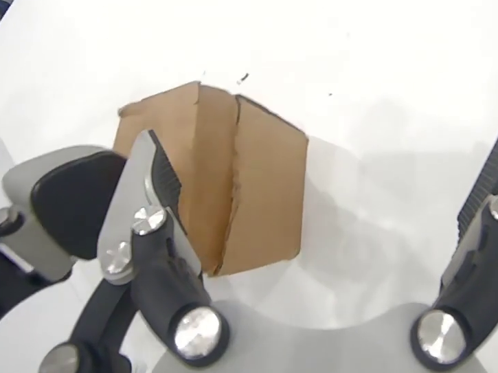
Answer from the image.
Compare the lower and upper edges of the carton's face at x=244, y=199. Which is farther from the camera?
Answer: Lower
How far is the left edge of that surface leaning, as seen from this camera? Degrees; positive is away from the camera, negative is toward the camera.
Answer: -49
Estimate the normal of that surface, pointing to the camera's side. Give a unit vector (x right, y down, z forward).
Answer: x=0.75, y=0.08, z=-0.65
